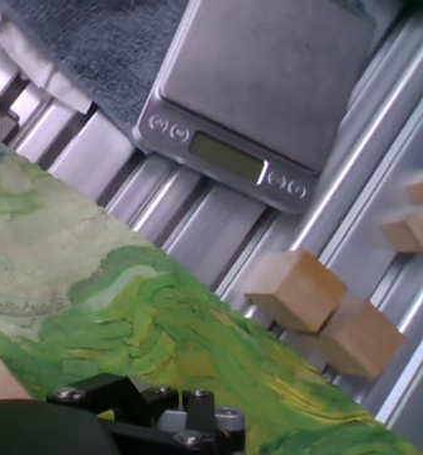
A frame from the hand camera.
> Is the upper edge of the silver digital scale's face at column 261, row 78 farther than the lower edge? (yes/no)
yes
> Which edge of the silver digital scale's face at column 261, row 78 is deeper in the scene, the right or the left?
right
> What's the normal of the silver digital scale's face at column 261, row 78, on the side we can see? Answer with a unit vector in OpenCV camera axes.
x=0.43, y=-0.09, z=-0.90
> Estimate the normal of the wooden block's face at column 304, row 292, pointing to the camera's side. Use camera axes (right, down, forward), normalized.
x=0.40, y=-0.10, z=-0.91
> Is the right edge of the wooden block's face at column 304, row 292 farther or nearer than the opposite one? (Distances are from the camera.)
farther
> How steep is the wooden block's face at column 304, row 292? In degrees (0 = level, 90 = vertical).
3°
